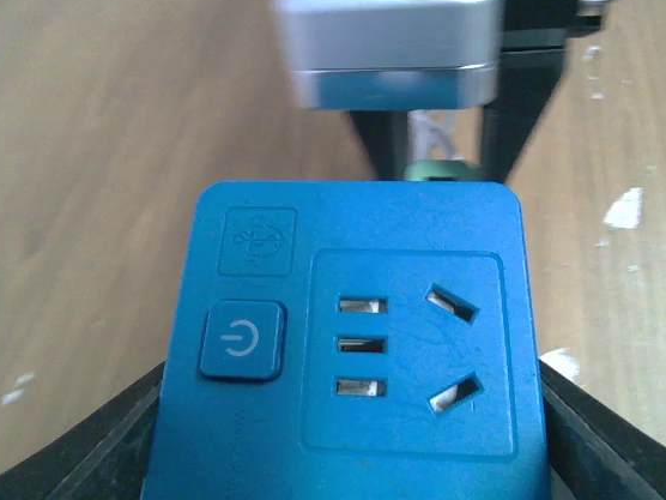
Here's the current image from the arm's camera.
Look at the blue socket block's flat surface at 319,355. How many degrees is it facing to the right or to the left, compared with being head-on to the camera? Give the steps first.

Normal (right, down, forward): [-0.10, -0.31, -0.94]
Result: 7 degrees left.

